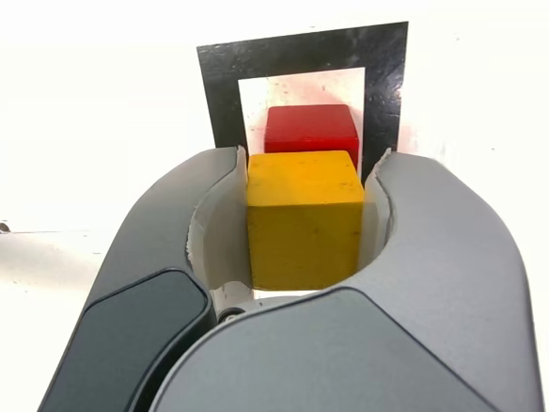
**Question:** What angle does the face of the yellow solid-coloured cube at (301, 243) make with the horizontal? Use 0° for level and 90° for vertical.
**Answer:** 8°

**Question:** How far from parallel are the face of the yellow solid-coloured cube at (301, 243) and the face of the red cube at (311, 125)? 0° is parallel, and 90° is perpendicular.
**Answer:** 80°

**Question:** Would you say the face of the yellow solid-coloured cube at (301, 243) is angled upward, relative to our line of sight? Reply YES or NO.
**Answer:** NO

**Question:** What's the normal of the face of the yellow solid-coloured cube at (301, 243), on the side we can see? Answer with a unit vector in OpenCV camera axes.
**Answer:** x=-0.04, y=0.47, z=-0.88

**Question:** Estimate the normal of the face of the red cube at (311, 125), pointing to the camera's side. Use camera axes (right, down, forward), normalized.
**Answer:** x=-0.04, y=-0.79, z=-0.62

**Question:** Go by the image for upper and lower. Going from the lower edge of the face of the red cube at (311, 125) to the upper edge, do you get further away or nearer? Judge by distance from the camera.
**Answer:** further away

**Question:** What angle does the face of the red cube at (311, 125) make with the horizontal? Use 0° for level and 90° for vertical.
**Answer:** 88°

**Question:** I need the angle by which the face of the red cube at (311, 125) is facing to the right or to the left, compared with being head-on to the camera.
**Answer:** 0°

